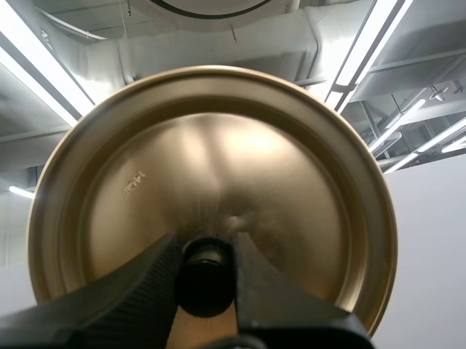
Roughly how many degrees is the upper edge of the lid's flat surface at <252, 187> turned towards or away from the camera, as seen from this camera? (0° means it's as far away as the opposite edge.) 4° towards
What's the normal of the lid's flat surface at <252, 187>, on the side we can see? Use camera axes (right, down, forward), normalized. (-0.03, 0.02, -1.00)
